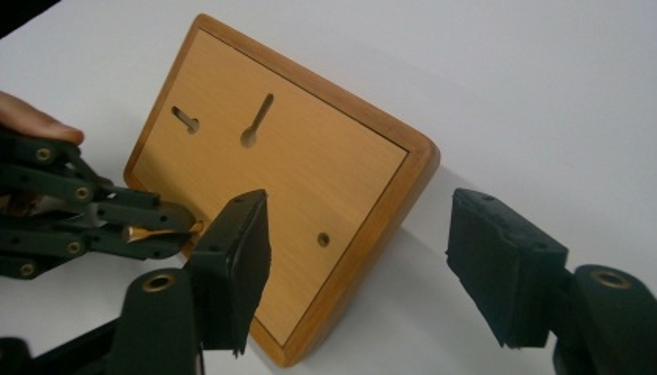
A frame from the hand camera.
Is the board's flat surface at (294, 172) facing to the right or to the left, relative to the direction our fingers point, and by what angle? 30° to the left
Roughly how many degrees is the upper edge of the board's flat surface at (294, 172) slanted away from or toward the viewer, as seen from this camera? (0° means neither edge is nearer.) 6° away from the viewer
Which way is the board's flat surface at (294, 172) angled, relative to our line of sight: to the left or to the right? to the left
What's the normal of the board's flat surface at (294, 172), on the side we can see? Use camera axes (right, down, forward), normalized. x=-0.48, y=-0.05, z=-0.88
